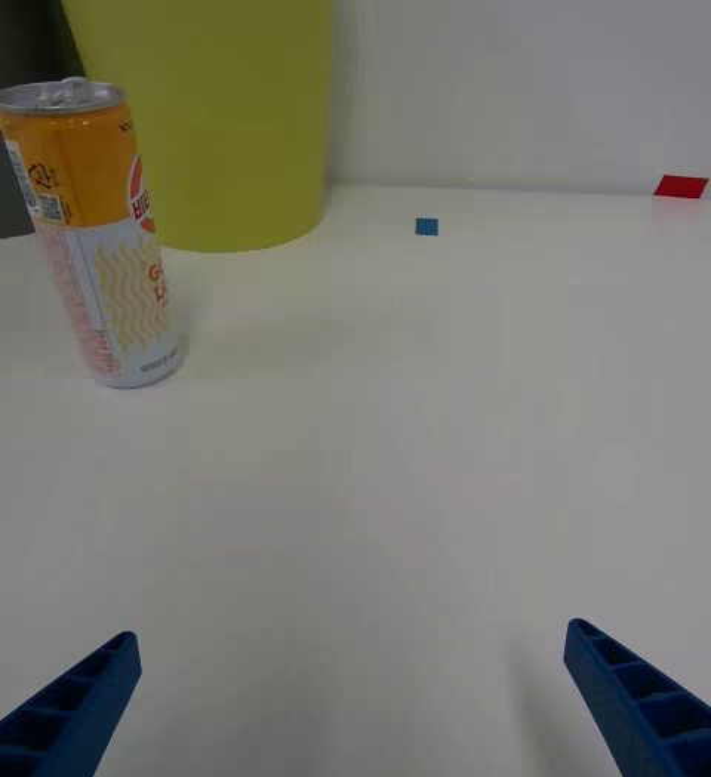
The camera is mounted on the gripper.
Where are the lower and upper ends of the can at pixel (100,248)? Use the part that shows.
(139,386) and (52,79)
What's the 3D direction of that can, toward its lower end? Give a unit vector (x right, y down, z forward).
(-0.02, 0.82, 0.58)
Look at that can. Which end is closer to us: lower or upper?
upper
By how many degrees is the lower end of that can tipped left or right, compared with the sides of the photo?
right by 16 deg
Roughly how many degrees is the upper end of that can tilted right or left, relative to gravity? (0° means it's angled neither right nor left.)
left by 1 deg
